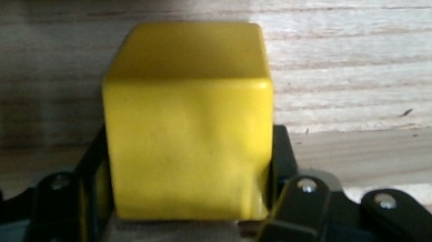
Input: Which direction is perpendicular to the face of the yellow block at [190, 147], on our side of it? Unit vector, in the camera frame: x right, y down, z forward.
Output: [-0.01, 0.48, -0.88]
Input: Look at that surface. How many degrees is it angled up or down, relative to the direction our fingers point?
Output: Down by 5 degrees
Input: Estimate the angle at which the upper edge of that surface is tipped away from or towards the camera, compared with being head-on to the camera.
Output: Towards by 32 degrees
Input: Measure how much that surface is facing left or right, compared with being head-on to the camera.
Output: Left by 4 degrees
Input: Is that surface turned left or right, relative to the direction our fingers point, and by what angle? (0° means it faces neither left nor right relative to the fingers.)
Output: 0 degrees
